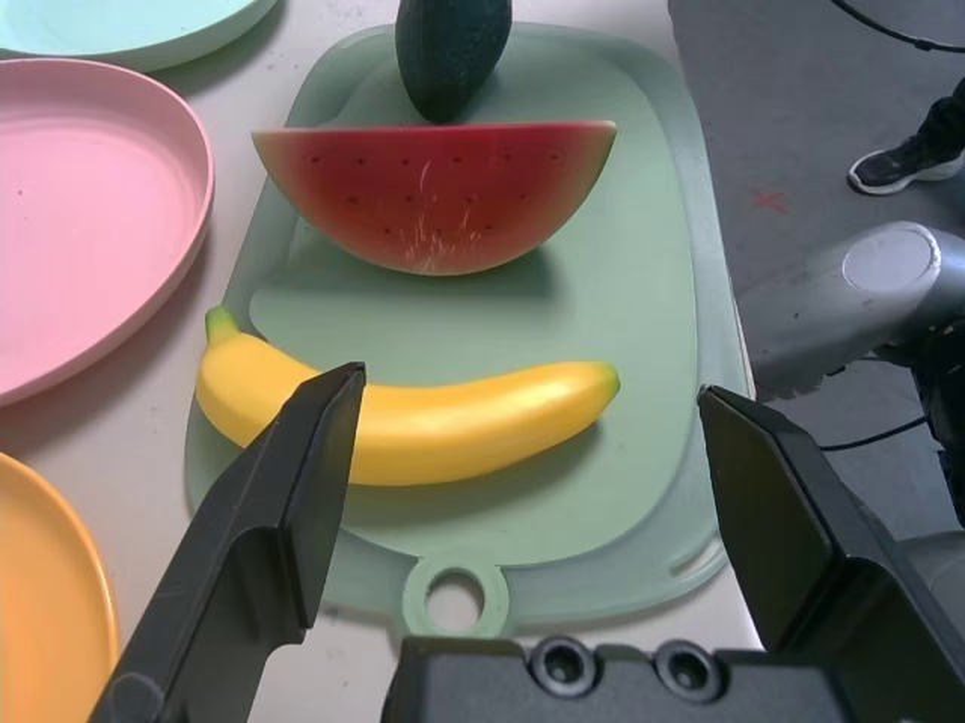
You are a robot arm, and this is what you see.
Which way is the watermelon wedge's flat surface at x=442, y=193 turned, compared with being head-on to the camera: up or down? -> Down.
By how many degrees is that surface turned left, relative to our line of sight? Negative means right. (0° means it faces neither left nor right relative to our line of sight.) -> 3
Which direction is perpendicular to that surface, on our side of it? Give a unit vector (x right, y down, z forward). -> [0.00, 0.63, -0.77]
